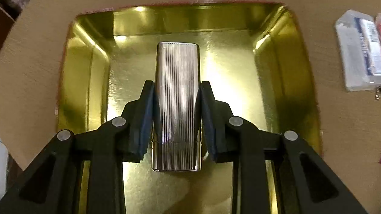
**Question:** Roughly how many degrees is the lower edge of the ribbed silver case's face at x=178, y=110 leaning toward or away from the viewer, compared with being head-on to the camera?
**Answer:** Toward by 2 deg

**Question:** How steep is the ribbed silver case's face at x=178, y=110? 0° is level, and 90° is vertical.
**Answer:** 7 deg

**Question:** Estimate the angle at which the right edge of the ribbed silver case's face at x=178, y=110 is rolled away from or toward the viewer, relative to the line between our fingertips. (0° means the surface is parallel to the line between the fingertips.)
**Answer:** Away by 1 deg

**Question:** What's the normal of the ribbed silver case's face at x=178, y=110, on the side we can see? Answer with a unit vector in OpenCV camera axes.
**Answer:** x=0.09, y=-0.05, z=-0.99

